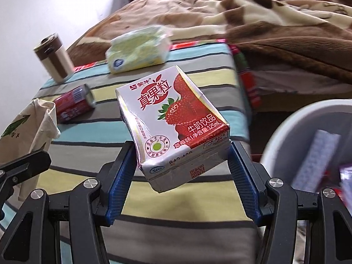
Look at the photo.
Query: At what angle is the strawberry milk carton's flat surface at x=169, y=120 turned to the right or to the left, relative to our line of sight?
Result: left by 14°
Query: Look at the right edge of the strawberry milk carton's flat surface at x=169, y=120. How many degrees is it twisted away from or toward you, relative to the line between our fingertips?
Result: toward by 9°
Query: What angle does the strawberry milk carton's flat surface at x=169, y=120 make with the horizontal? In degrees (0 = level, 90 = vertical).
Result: 9°
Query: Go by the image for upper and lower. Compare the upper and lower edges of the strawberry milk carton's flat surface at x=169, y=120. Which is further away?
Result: upper
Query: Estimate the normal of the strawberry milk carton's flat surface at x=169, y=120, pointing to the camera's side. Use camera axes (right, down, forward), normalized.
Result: [-0.17, -0.51, -0.84]
